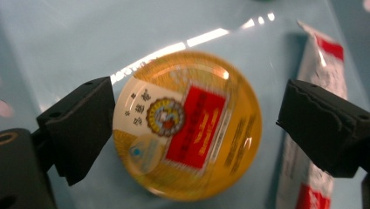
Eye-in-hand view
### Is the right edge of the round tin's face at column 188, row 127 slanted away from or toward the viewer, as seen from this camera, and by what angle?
4° away.

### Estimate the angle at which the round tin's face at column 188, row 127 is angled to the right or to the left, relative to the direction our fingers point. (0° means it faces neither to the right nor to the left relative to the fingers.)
3° right.

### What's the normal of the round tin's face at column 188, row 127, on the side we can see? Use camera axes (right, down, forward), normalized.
(0.05, -0.03, -1.00)

